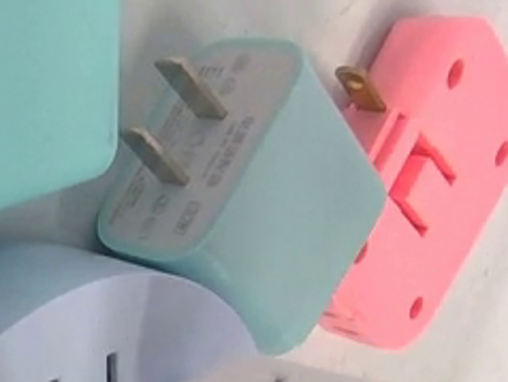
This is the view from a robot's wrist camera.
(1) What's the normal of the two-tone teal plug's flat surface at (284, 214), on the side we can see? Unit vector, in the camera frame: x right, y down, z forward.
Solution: [0.77, 0.18, -0.61]
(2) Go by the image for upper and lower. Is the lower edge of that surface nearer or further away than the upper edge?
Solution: further away
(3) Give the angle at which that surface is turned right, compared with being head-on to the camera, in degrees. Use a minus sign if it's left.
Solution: 54
